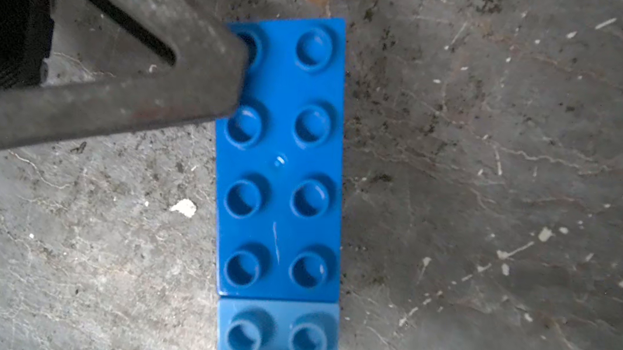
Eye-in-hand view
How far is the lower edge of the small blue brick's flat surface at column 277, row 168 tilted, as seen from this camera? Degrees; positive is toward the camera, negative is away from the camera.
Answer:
0
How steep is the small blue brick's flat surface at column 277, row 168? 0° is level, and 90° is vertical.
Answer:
4°
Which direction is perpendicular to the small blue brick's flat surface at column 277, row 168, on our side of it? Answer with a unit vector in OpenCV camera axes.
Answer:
(0.02, 0.01, -1.00)
